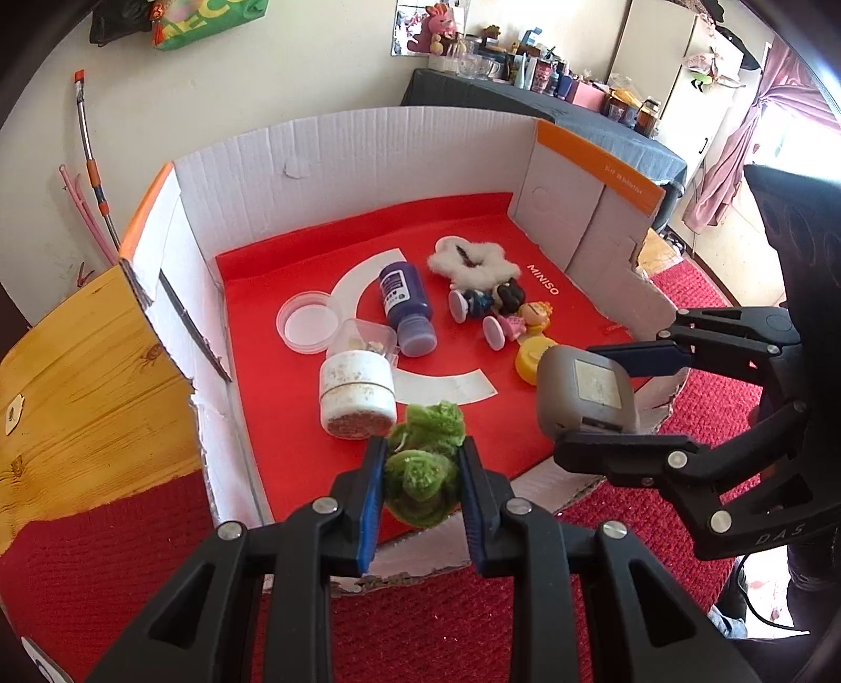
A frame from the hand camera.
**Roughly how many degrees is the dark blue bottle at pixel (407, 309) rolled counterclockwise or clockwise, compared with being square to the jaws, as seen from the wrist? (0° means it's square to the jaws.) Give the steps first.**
Ends: upper (393, 262); lower (421, 356)
Axis, lower to upper (right, down, forward): x=-0.26, y=-0.87, z=0.42
Fingers: x=-0.01, y=-0.20, z=0.98
Result: Counterclockwise by 19 deg

